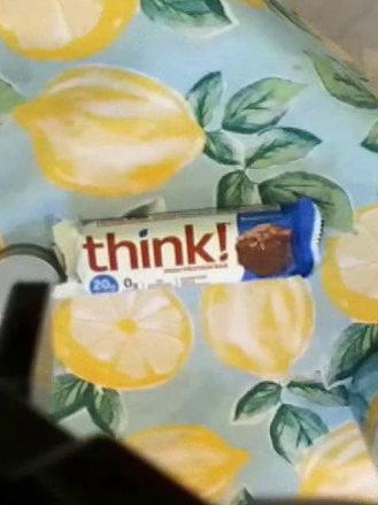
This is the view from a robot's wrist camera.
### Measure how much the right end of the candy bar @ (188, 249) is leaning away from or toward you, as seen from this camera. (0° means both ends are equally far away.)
1 deg away from me

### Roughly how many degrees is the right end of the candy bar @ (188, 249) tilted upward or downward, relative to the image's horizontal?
5 deg upward

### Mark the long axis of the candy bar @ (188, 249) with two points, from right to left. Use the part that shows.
(323, 238) and (56, 261)

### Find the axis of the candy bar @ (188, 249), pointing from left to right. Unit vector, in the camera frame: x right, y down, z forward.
x=1.00, y=-0.09, z=0.02

